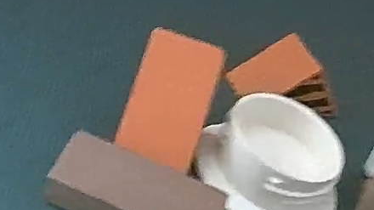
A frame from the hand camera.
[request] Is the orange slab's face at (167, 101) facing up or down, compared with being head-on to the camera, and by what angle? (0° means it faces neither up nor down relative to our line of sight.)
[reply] 12° up
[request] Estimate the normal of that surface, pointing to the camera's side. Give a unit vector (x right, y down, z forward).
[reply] x=0.11, y=-0.21, z=-0.97
